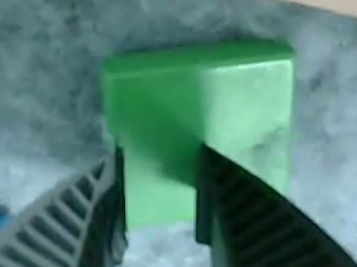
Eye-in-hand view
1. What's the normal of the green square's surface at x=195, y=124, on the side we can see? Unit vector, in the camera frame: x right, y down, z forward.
[0.21, 0.54, -0.82]
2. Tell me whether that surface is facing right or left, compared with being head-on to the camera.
right
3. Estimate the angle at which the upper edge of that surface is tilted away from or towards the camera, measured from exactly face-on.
33° towards
